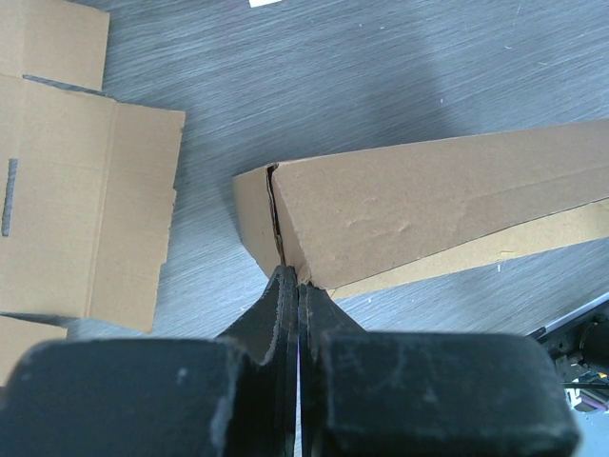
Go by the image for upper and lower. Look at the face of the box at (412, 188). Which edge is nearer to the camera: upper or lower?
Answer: Lower
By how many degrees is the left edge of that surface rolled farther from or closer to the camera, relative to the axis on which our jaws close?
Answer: Closer by 9°
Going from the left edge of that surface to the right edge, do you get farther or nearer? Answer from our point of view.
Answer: Farther
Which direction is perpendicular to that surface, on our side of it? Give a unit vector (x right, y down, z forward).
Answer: (0.16, -0.55, -0.82)
